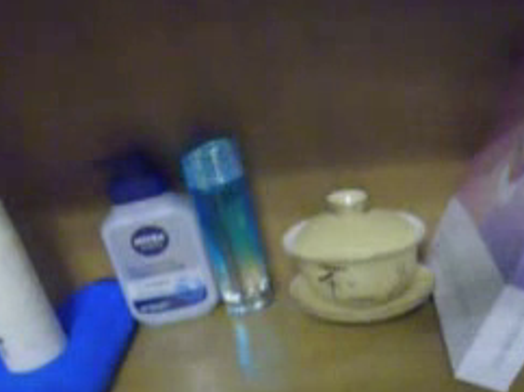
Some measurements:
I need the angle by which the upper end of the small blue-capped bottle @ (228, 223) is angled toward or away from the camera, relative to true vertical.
toward by 6 deg
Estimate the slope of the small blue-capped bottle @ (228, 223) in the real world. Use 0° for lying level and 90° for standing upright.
84 deg
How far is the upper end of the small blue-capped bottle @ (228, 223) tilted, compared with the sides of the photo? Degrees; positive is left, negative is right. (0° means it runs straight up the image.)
15
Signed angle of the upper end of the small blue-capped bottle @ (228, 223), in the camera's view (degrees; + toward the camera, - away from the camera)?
27
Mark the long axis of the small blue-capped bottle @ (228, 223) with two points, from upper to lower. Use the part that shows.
(204, 139) and (251, 310)
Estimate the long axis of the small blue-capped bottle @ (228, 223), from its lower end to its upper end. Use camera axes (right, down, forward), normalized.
[-0.17, -0.89, -0.42]
